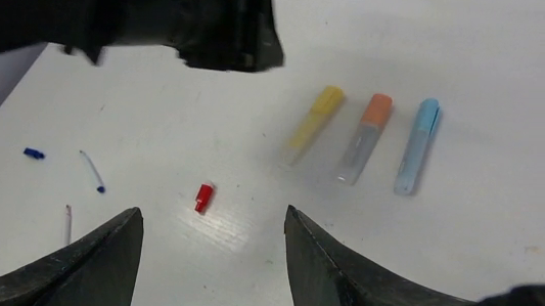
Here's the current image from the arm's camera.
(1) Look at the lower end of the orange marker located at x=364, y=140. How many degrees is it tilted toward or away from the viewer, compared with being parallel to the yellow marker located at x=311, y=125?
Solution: toward by 3°
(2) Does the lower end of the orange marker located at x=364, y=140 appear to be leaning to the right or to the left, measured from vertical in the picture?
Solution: left
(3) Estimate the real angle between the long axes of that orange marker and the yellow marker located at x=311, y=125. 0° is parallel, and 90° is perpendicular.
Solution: 7°
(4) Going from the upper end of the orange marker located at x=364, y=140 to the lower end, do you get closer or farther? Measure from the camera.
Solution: closer
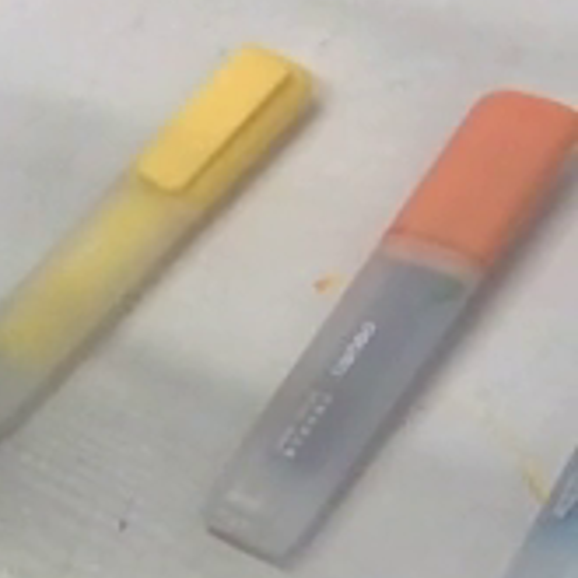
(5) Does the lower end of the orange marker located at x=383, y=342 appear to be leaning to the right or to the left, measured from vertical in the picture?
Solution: left
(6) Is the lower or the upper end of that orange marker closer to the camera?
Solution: lower
